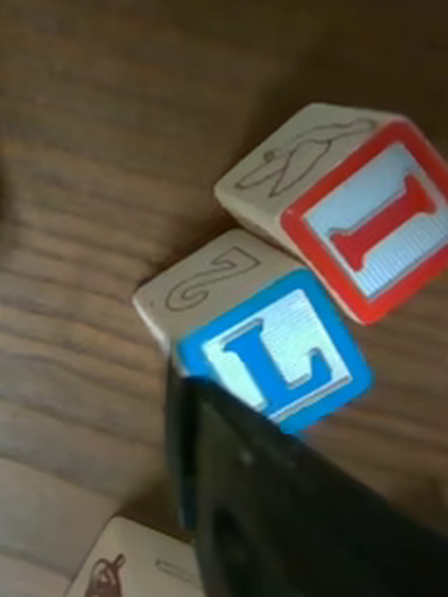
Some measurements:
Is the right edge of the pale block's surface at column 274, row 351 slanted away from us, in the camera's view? yep
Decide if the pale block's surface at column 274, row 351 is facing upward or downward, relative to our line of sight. downward
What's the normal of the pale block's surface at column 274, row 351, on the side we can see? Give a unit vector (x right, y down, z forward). x=0.37, y=0.33, z=-0.87
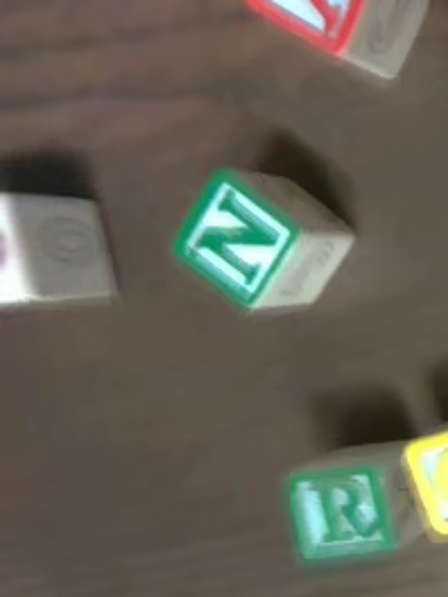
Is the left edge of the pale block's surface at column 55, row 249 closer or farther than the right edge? closer
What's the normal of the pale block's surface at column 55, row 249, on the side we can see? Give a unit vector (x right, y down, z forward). x=0.79, y=-0.09, z=-0.61
